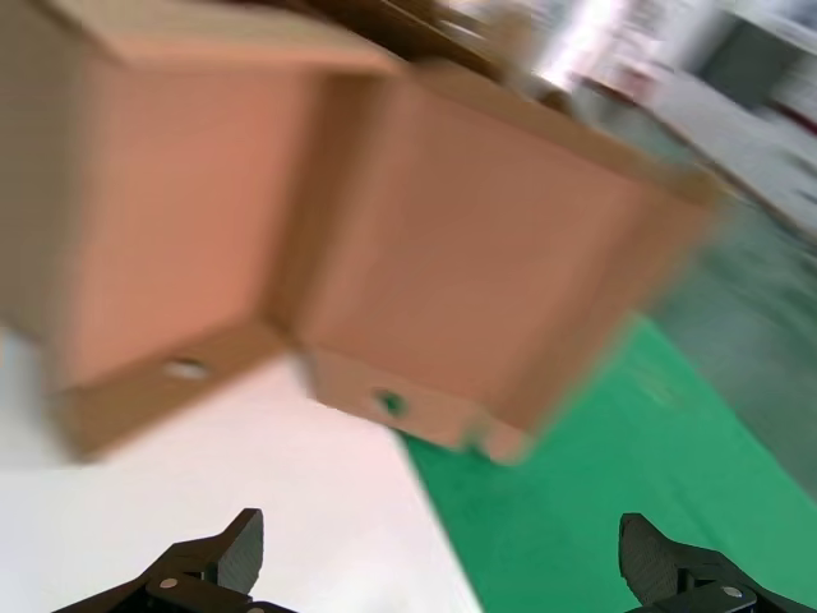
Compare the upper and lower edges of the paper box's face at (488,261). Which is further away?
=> the lower edge
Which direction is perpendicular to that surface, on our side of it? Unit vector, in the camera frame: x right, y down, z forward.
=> (-0.21, 0.51, -0.83)
